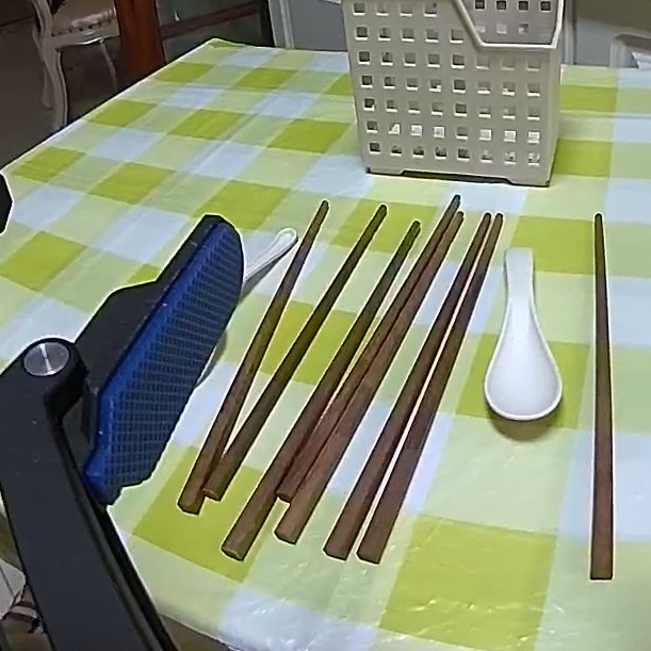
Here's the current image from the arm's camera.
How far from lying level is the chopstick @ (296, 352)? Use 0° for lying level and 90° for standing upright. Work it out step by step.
Ends: lower (208, 496); upper (385, 205)
Axis, upper to lower (right, down, forward): (-0.39, 0.67, -0.63)
Up: (-0.16, -0.73, -0.67)
Result: 0°
